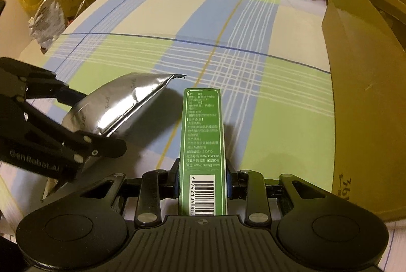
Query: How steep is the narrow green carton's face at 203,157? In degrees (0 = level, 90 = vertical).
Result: 5°
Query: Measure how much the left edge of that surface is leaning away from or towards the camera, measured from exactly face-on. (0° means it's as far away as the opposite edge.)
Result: away by 1°
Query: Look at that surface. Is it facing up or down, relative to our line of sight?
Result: up
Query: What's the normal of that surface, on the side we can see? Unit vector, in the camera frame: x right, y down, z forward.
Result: x=-0.01, y=-0.43, z=-0.90
